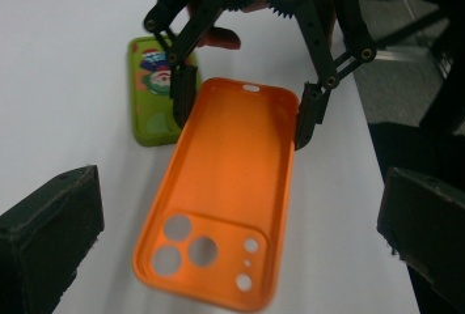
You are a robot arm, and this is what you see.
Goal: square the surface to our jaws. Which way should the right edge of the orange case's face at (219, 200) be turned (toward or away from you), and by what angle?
Turn it away from me by 1 degree
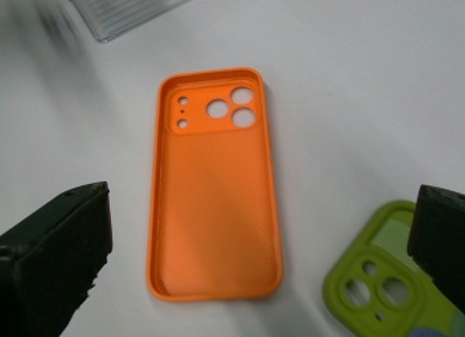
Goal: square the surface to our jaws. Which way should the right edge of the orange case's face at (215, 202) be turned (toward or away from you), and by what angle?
Turn it away from me by 8 degrees
